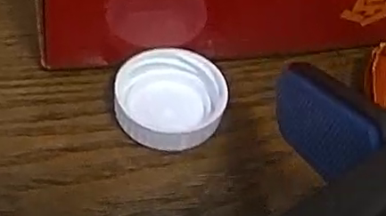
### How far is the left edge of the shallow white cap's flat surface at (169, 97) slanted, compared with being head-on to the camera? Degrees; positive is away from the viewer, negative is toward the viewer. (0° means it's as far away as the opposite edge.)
-13

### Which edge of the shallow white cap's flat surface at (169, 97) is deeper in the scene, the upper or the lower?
The upper edge.

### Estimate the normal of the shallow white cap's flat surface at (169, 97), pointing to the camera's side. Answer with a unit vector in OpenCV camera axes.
[0.21, -0.55, -0.81]

